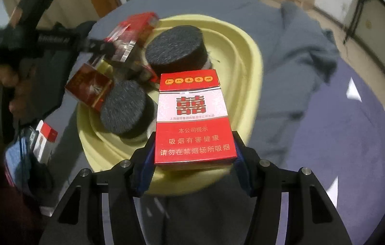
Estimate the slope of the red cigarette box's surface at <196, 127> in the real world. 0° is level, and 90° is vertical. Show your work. Normal (right, down, forward): (-0.10, -0.53, -0.84)
Up: (-0.18, -0.34, -0.93)
Result: 13 degrees
